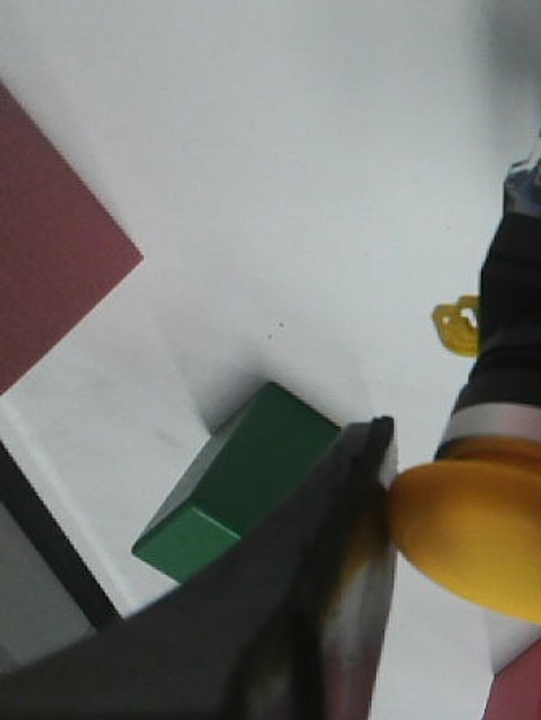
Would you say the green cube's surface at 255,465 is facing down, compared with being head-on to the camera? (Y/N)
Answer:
N
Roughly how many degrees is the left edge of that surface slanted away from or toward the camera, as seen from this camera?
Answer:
Toward by 24°.
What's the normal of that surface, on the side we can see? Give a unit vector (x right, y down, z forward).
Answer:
[0.40, -0.47, -0.79]
